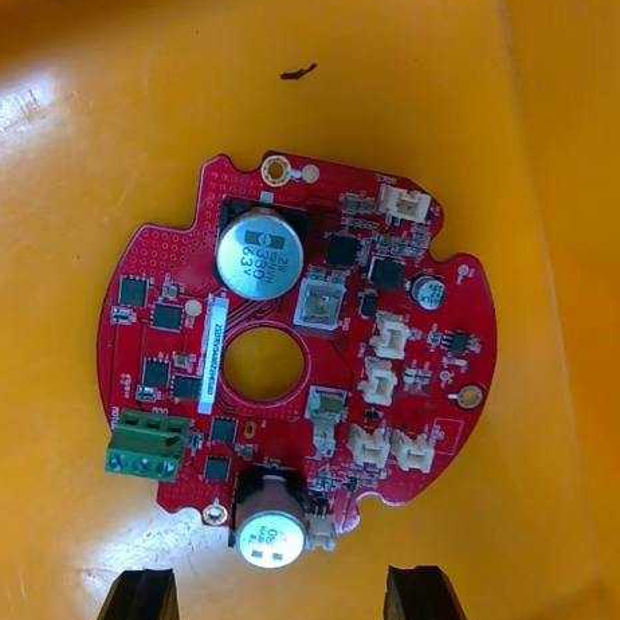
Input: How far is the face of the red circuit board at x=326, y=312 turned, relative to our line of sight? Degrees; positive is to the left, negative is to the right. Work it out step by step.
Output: Normal (right, down, forward): (0.10, 0.27, -0.96)
Result: -8
